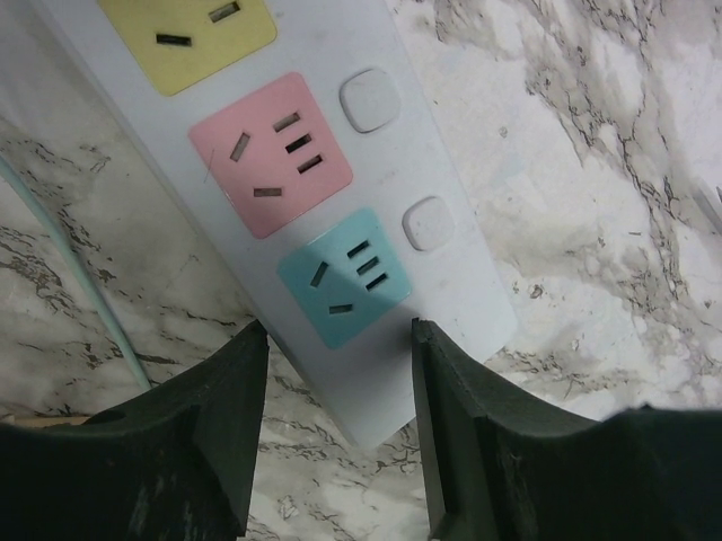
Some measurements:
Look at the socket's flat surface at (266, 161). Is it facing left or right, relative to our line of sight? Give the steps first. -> Normal (right, down, forward): [0.36, 0.25, -0.90]
Result: Right.
